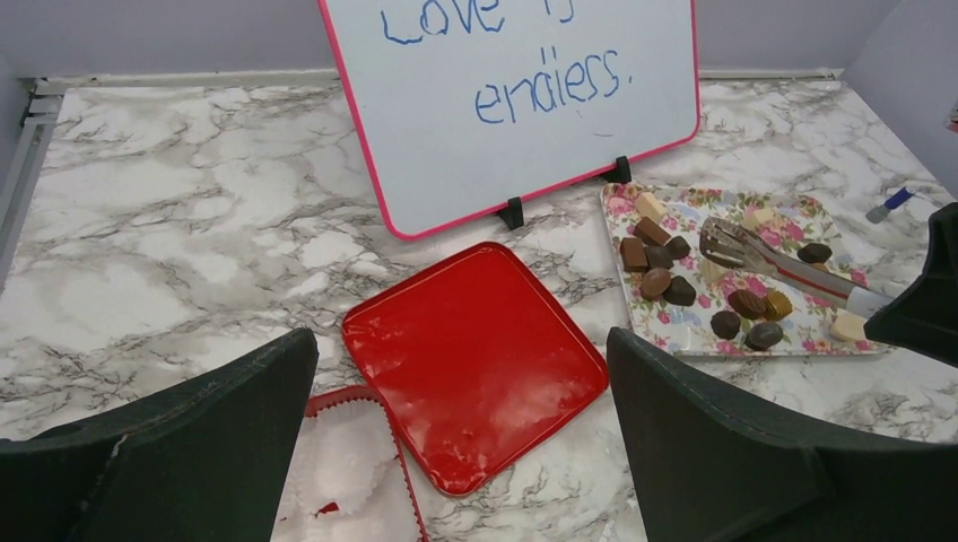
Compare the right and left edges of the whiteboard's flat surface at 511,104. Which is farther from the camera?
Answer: right
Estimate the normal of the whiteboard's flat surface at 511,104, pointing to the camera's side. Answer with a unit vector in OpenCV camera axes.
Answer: [0.45, 0.23, -0.86]
